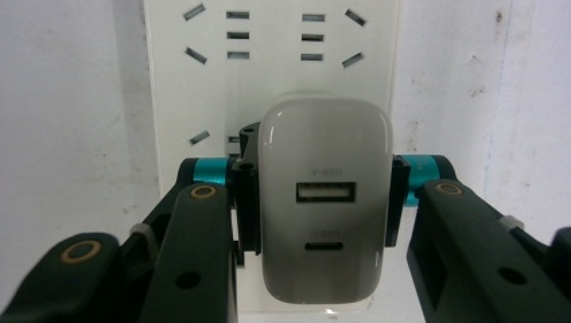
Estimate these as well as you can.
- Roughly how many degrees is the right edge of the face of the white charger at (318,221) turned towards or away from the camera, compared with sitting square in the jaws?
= Towards the camera by 2 deg.
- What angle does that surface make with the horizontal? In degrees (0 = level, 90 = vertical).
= 4 deg.
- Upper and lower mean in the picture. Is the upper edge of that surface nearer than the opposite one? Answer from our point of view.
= Yes.
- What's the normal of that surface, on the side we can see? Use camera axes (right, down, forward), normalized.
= (-0.02, 0.19, -0.98)
